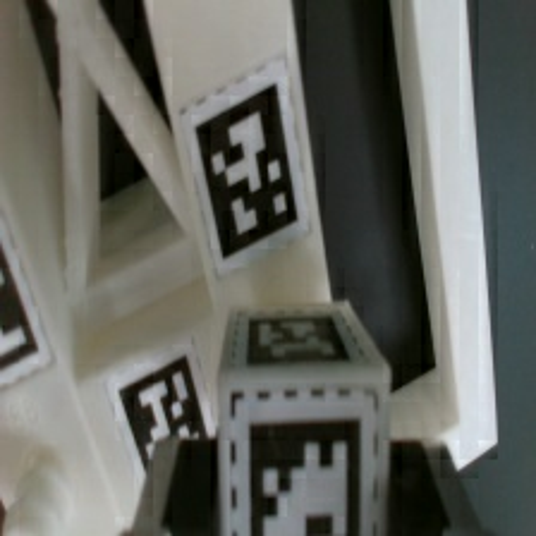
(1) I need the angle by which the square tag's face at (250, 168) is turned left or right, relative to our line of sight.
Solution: 0°.
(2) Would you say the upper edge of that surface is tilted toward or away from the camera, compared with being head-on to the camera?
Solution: Toward.
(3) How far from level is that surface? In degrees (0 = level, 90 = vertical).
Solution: 1°.
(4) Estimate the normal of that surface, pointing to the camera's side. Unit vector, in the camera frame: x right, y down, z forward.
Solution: [0.05, 0.42, -0.90]
